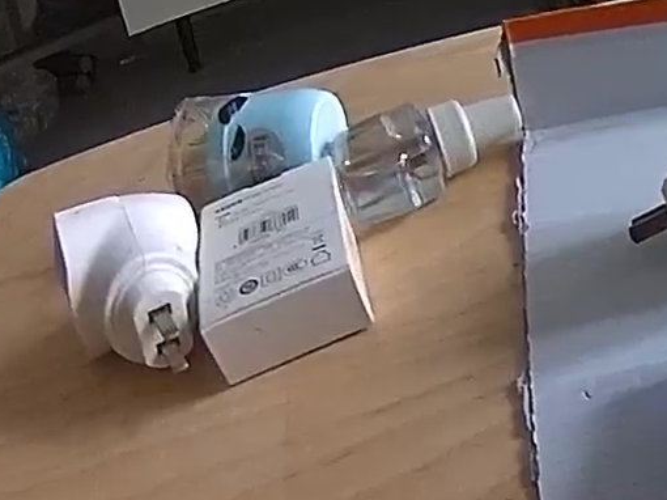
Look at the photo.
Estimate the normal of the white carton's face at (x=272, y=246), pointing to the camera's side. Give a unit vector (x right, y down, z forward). (-0.34, -0.77, -0.54)
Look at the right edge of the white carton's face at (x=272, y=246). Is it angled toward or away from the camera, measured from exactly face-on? Toward.
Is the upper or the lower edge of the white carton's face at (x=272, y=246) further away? Upper.
